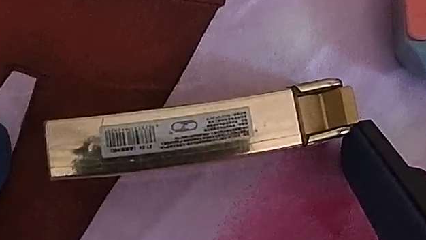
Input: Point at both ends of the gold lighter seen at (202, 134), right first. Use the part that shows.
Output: (356, 102) and (47, 153)
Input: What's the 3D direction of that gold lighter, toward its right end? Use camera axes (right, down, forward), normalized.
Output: (0.98, -0.17, 0.10)
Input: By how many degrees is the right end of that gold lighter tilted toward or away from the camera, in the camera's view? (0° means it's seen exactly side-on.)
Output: 5° away
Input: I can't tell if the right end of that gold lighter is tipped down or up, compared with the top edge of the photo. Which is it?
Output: up
